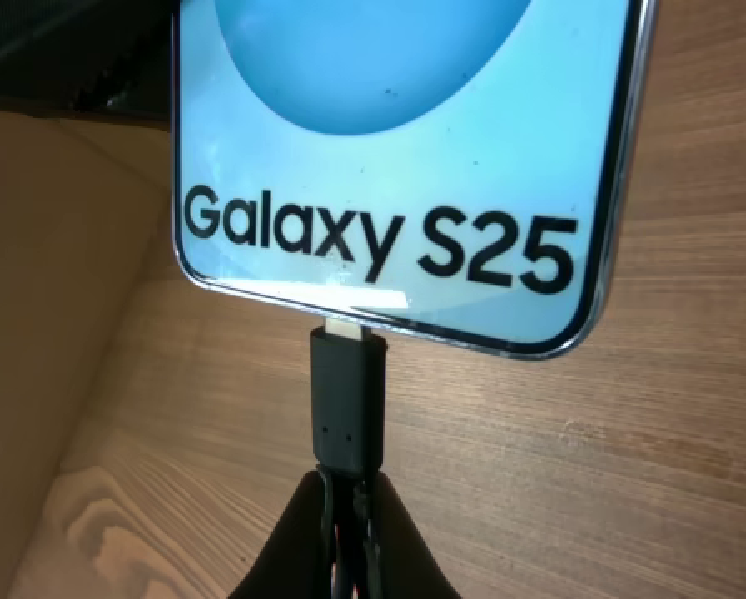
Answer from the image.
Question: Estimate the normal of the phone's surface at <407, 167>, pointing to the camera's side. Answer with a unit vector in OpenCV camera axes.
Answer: (-0.49, 0.14, -0.86)

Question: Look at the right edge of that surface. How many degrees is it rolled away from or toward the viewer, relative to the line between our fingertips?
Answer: toward by 32 deg

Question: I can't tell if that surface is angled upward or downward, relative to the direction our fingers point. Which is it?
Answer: up

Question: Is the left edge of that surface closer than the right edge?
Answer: no

